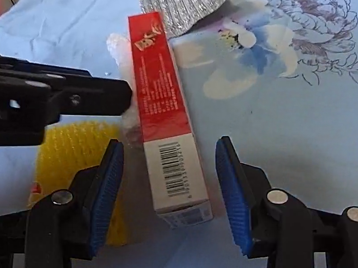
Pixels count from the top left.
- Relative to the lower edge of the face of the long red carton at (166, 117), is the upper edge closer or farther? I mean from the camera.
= farther
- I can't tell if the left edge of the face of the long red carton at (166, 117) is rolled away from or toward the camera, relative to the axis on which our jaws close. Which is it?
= away from the camera
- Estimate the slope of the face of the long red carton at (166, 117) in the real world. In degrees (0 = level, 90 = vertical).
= 1°
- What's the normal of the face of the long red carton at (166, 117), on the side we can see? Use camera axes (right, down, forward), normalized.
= [-0.13, -0.49, -0.86]
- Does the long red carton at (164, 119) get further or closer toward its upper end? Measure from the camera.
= further
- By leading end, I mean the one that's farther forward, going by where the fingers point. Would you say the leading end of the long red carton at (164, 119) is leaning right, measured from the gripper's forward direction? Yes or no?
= no
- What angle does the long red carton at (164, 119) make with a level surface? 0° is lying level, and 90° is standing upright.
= 1°
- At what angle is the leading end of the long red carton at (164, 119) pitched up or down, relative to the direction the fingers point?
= 32° up
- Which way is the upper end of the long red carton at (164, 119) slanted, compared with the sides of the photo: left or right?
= left
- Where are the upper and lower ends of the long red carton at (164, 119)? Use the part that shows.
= (146, 11) and (184, 226)
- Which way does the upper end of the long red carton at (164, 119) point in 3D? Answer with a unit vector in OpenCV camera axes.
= [-0.17, -0.85, 0.50]
